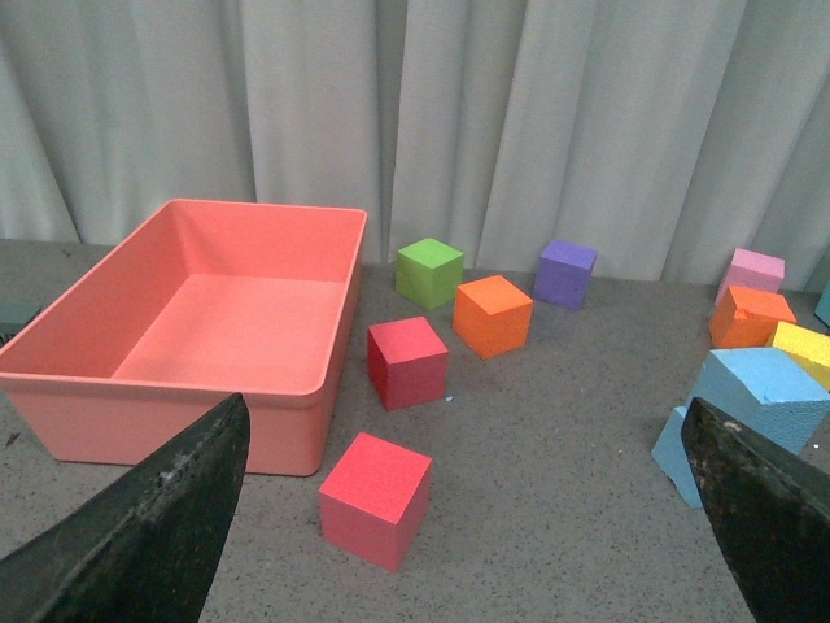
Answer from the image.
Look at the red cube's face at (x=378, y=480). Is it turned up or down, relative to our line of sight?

Up

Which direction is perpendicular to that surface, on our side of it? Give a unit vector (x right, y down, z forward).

x=0.06, y=-0.81, z=-0.59

